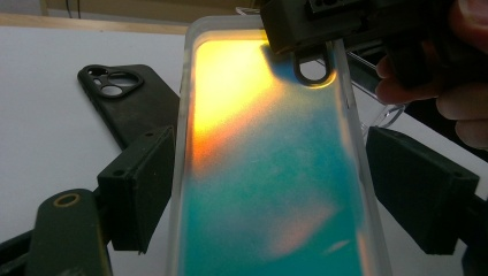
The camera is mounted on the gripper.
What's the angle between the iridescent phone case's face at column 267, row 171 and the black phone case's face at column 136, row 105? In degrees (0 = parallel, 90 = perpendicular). 36 degrees.
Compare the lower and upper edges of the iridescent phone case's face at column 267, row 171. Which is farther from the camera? Upper.
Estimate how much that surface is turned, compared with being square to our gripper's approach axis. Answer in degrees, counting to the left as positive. 5
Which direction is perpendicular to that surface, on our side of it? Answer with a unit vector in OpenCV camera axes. [-0.06, -0.34, -0.94]
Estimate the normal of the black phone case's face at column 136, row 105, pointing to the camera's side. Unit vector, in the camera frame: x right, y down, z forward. [0.28, -0.74, -0.61]
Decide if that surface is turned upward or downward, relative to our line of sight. Up.
